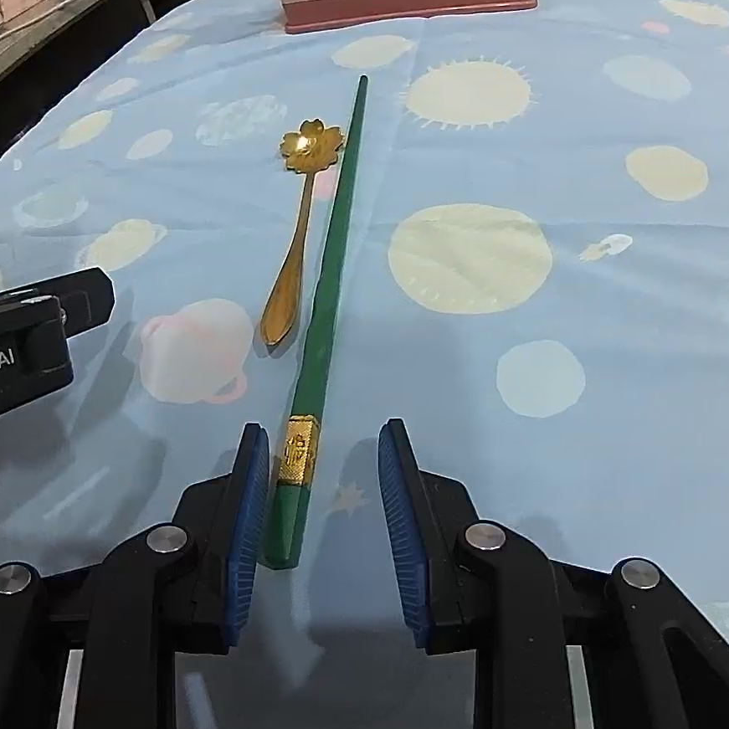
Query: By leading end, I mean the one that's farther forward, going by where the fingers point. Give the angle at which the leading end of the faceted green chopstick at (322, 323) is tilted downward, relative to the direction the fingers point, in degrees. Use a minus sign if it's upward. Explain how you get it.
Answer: Ends: upper (364, 75); lower (280, 570)
Axis, lower to upper (right, down, forward): [0.08, -0.83, 0.56]
Fingers: [-0.08, -0.35, 0.93]
Result: -36
